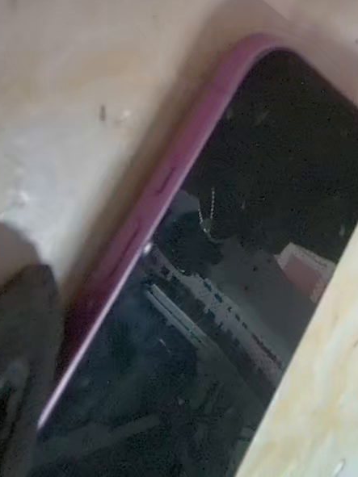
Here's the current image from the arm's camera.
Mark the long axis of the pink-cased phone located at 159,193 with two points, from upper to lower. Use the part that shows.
258,26 and 27,417

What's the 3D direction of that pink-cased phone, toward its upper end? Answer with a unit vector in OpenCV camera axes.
(0.51, -0.85, -0.16)

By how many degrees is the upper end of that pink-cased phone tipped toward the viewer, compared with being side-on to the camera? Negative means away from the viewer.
7

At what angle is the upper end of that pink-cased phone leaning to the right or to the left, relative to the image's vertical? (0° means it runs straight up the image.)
31 degrees right

